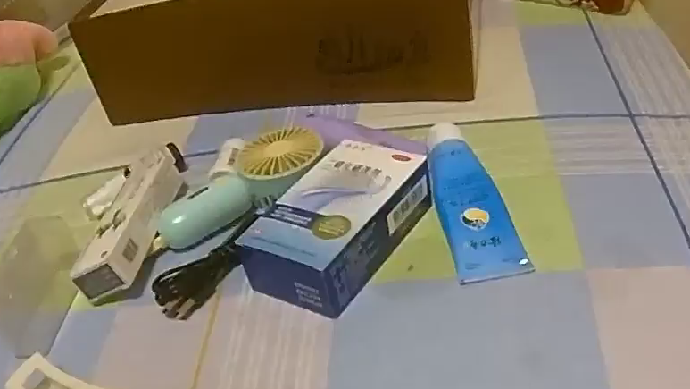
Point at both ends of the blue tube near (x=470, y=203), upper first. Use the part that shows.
(x=439, y=123) and (x=498, y=283)
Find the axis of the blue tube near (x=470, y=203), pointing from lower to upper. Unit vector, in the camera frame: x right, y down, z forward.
[-0.17, -0.73, 0.67]
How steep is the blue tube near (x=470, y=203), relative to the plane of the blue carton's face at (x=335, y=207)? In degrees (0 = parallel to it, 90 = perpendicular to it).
13 degrees
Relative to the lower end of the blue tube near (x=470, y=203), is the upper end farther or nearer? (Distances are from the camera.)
farther
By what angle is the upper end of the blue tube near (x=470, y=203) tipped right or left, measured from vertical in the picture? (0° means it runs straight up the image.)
20 degrees left
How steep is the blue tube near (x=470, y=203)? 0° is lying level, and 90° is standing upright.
12 degrees
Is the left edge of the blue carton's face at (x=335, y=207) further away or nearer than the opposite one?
further away
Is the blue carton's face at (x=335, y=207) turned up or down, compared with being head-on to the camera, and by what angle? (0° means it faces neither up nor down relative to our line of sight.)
53 degrees up
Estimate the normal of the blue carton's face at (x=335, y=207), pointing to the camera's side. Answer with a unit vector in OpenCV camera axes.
[-0.15, -0.80, -0.58]
